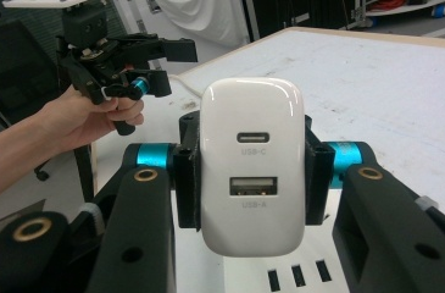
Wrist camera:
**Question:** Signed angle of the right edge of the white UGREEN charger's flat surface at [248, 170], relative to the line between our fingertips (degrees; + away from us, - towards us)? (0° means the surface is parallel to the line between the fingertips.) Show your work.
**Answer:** Normal (right, down, forward): x=-0.06, y=-0.01, z=-1.00
Line between the fingertips: x=1.00, y=0.01, z=0.01
Result: -4

